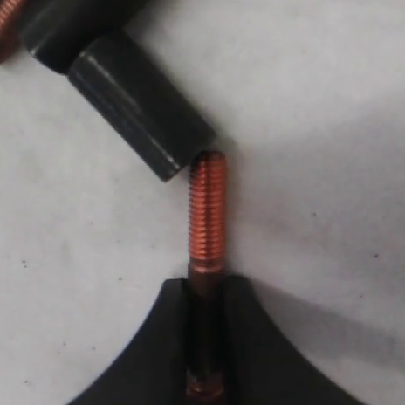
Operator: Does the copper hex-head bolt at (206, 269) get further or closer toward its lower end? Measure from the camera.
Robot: Further.
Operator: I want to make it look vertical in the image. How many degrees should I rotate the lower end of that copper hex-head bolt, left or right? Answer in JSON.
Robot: {"turn": "right", "degrees": 1}
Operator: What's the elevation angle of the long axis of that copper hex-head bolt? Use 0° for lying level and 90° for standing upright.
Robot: 8 degrees.
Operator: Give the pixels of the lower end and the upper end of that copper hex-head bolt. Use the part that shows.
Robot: (204, 404) and (209, 151)
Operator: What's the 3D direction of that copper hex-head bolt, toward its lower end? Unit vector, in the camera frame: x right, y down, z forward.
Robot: [-0.02, 0.98, 0.18]
